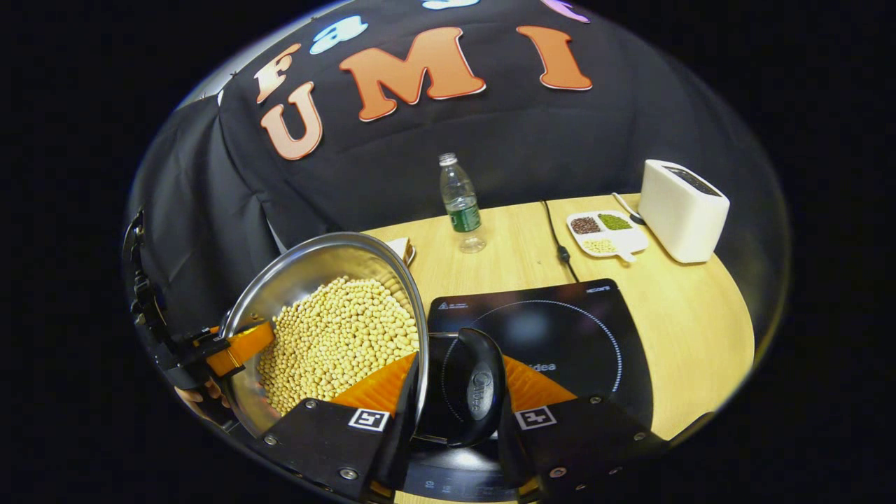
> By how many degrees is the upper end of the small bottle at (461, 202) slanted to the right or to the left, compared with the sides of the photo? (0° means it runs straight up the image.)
To the left by 16°
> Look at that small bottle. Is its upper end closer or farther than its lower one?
Closer
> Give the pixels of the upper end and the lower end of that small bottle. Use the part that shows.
(446, 153) and (475, 252)
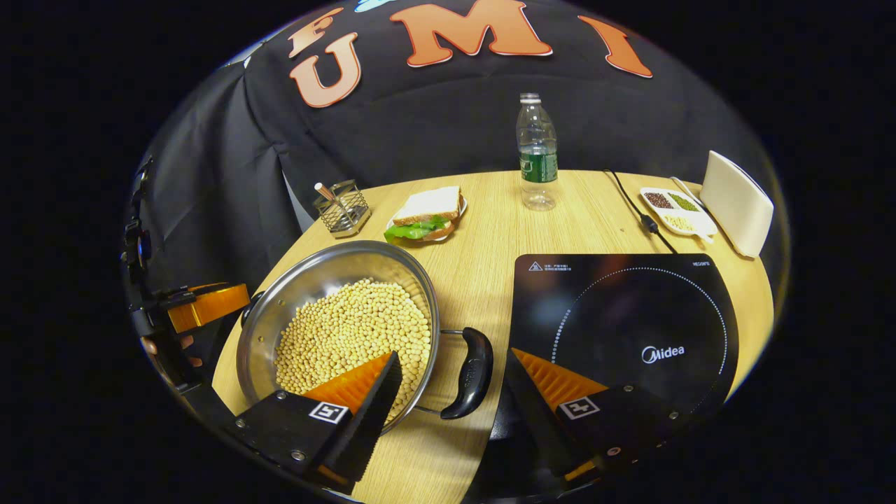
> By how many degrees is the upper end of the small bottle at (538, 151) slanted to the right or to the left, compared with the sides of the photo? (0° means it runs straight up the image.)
To the left by 4°
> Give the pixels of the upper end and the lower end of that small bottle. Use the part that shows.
(530, 93) and (539, 210)
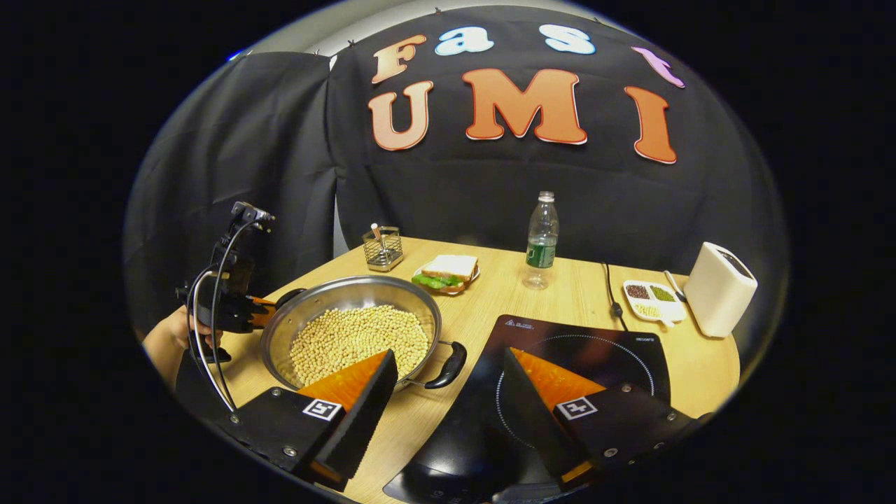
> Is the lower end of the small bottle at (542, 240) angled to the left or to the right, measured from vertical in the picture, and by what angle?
To the left by 8°
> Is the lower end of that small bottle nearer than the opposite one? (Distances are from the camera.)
No
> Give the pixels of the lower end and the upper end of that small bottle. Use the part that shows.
(533, 289) and (547, 191)
